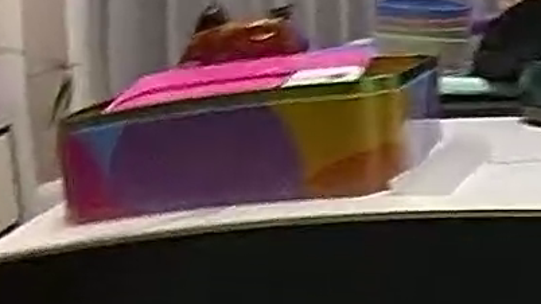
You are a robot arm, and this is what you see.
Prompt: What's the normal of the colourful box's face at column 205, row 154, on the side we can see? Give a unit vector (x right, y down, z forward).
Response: [-0.31, 0.16, -0.94]

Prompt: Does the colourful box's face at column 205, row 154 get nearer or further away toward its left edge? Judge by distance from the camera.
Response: further away

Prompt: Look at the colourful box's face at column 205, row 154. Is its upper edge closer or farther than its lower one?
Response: closer

